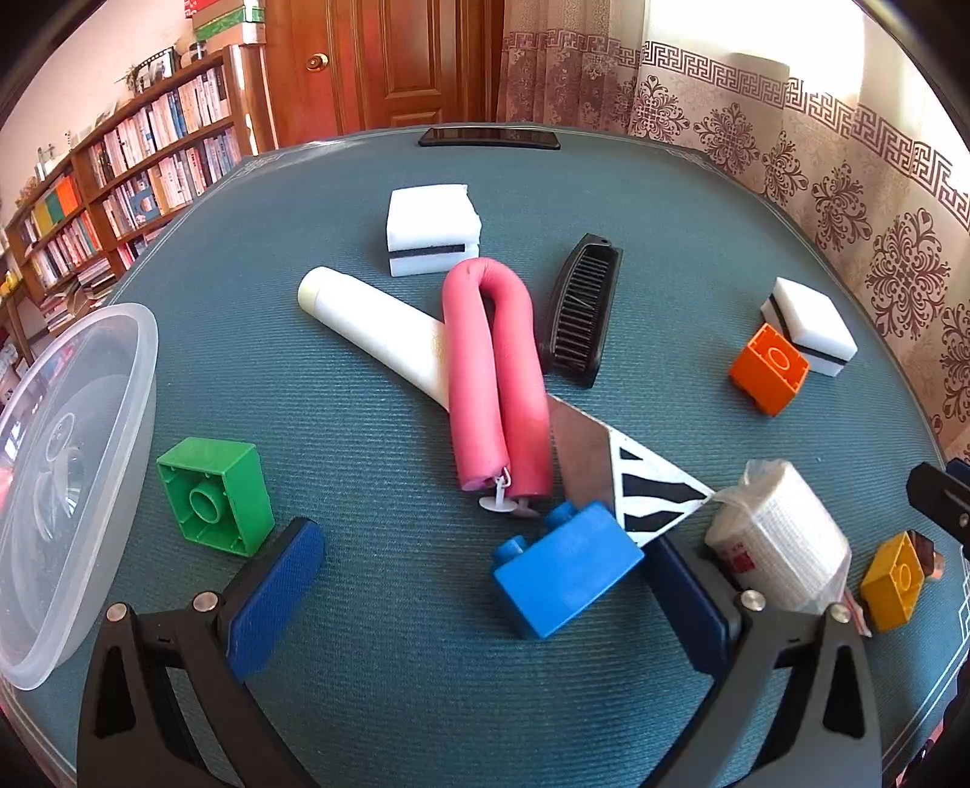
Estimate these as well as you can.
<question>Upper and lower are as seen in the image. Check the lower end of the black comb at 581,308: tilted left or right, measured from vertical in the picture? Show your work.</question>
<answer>Ends: lower 562,382; upper 597,235
Result: left</answer>
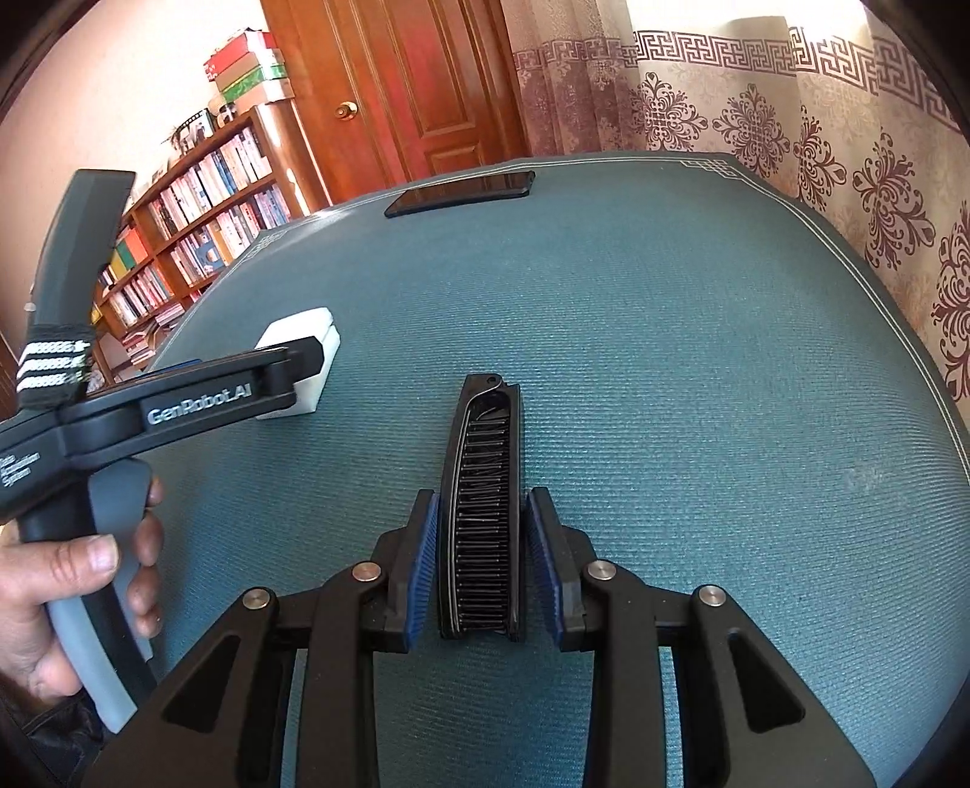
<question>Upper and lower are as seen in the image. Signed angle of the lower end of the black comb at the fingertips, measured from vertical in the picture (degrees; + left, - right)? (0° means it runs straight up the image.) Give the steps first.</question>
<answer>Ends: lower 473,640; upper 488,373
Result: 3</answer>
